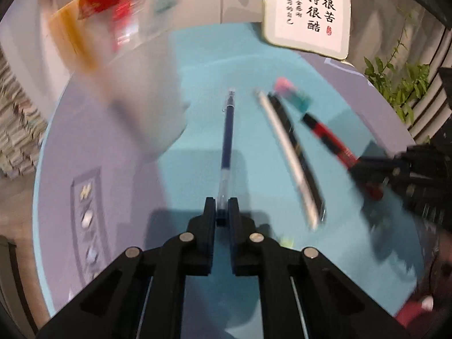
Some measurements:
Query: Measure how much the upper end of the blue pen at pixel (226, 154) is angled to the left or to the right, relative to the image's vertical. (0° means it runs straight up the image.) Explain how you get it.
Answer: Ends: upper (232, 89); lower (220, 219)
Result: 5° right
